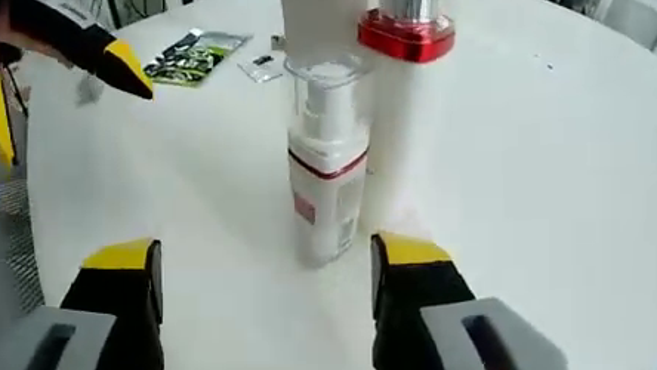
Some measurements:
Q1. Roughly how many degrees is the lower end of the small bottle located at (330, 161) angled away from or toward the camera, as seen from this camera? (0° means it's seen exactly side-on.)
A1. 45° away

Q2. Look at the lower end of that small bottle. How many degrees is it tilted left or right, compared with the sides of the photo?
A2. 1° left

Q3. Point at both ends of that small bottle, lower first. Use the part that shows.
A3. (326, 266) and (328, 55)

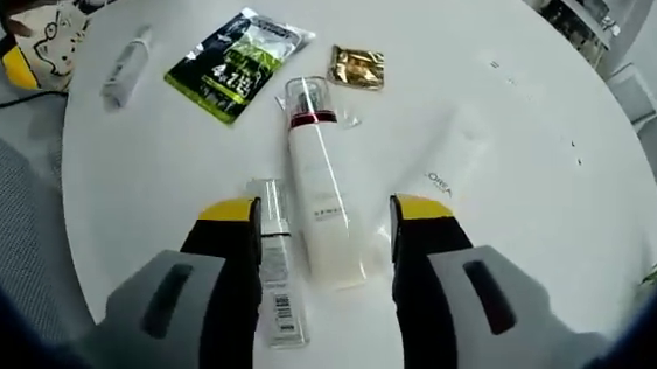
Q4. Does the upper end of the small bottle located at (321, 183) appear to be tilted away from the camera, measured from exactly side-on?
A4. yes

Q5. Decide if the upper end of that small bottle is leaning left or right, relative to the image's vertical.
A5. left

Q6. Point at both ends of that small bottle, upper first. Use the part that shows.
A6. (307, 77) and (338, 288)

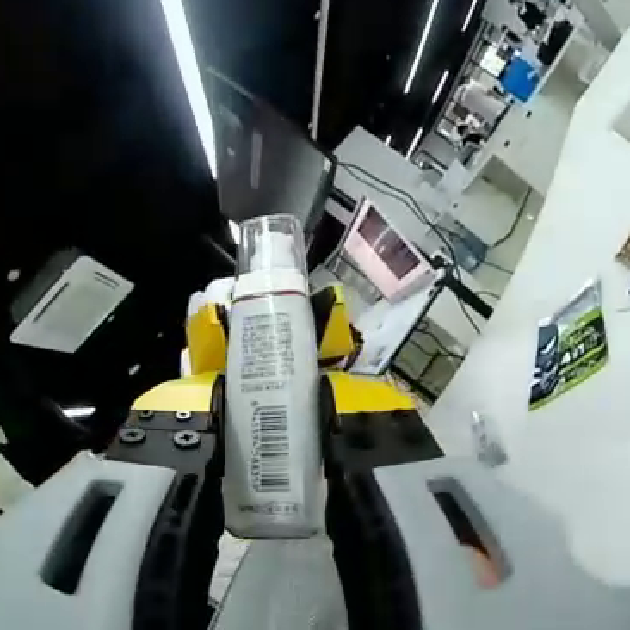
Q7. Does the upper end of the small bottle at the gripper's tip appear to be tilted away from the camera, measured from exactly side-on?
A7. yes

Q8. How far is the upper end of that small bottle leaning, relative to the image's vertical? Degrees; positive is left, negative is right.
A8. 0

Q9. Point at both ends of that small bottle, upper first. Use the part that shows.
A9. (274, 216) and (274, 538)

